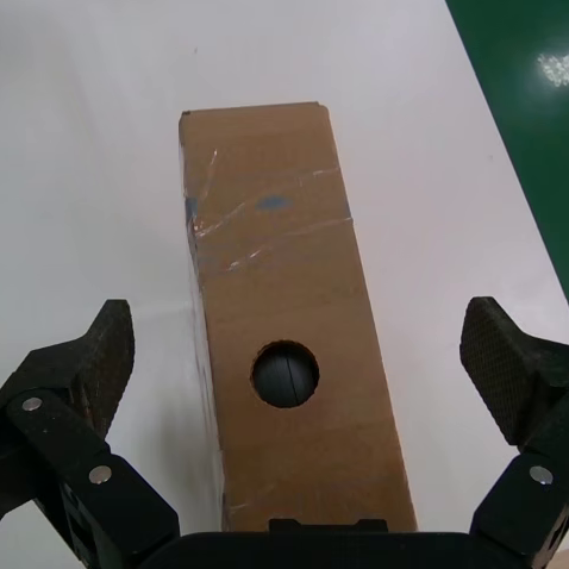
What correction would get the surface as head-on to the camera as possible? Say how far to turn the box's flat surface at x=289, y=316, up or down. Turn it down by 14 deg
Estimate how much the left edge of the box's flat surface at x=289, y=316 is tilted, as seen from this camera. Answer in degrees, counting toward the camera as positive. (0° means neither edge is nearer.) 8
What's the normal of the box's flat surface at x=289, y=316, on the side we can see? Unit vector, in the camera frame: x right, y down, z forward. (0.12, -0.30, -0.95)
